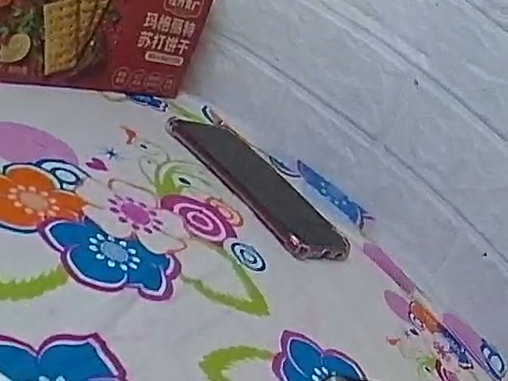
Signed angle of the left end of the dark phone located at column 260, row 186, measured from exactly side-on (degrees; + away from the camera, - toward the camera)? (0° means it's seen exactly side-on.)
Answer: 27
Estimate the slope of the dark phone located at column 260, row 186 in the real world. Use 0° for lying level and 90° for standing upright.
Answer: 0°.
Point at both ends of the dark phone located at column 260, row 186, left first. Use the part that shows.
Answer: column 174, row 113 and column 340, row 264
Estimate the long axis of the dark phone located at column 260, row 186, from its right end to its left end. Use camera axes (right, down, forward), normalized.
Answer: x=-0.69, y=-0.57, z=0.45
